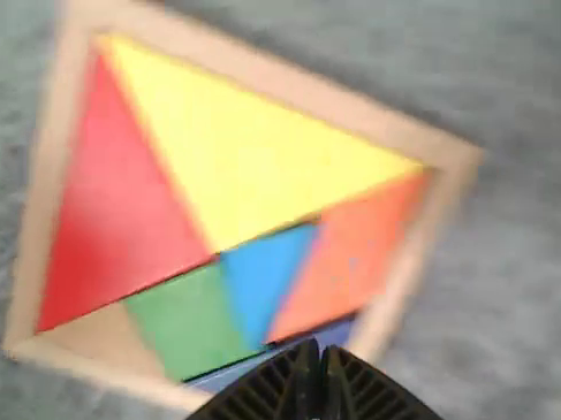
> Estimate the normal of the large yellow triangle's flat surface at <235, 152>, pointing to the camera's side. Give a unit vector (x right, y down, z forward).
[-0.17, 0.27, -0.95]
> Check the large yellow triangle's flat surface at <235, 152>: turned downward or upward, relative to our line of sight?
downward
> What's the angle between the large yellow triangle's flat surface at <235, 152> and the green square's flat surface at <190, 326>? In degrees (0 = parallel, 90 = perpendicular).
2 deg
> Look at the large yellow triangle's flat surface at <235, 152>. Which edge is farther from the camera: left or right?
the left edge
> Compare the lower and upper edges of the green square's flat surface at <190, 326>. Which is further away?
the lower edge
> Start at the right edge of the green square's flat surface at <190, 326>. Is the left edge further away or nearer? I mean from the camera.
further away
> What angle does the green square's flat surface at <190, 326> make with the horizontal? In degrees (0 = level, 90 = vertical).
3 deg
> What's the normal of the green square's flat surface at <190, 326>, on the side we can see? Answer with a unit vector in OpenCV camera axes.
[-0.20, 0.30, -0.93]
